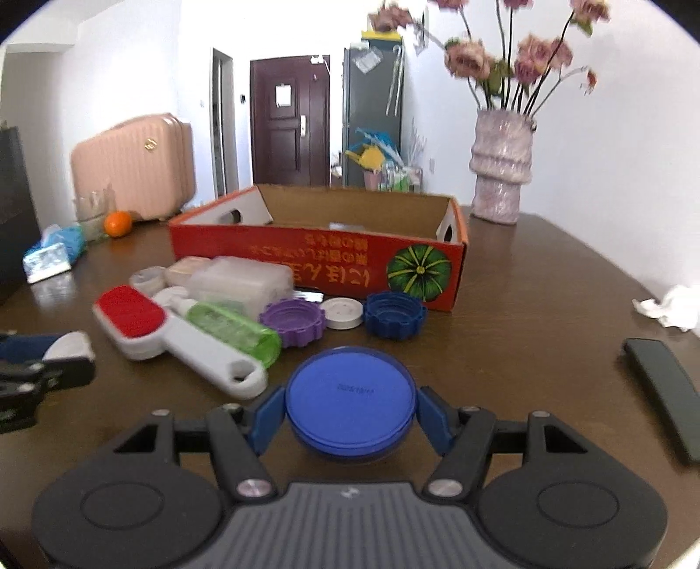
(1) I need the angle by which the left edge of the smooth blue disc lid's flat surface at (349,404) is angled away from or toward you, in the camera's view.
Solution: 1° away
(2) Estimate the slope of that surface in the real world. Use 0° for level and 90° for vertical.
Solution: 5°
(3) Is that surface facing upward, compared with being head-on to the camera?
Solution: yes
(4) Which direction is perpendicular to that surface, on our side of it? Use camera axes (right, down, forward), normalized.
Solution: x=-0.02, y=-0.85, z=-0.53
